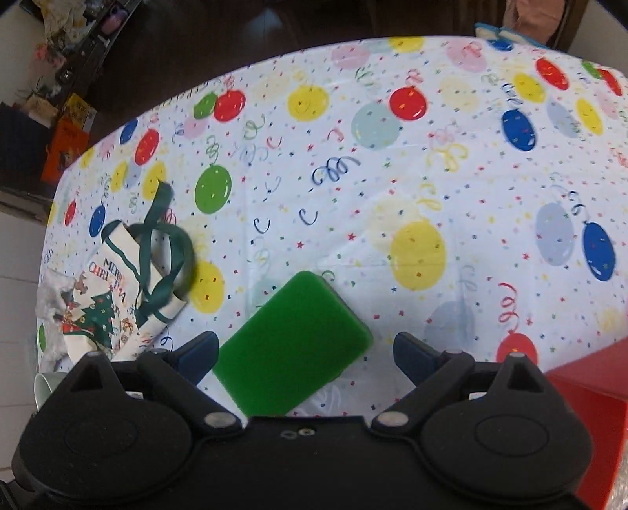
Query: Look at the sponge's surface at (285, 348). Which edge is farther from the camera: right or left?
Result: The left edge
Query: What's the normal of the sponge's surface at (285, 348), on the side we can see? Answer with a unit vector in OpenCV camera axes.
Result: (-0.26, -0.17, -0.95)
